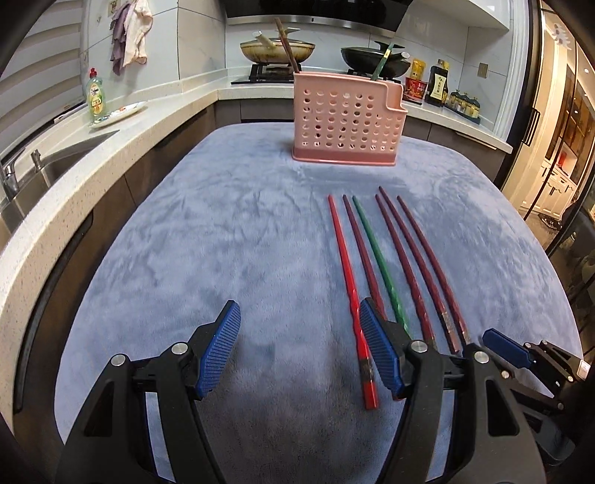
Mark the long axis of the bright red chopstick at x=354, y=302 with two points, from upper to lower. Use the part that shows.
x=329, y=195 and x=371, y=410
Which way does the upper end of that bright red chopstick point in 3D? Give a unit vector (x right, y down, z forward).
[-0.03, -0.71, 0.70]
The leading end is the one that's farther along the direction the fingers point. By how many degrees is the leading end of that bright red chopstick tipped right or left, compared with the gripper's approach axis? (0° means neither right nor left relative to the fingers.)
2° left
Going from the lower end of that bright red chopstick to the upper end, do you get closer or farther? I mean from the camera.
farther
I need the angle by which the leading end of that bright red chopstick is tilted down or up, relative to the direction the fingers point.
30° up
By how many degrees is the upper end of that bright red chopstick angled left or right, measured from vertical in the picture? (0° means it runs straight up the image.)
11° left
